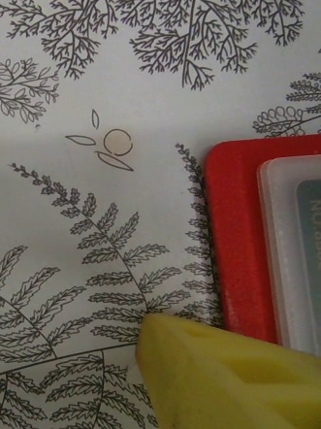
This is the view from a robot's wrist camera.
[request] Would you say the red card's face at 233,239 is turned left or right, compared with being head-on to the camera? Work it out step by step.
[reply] Normal (right, down, forward): (0.41, -0.02, -0.91)
Result: Right.
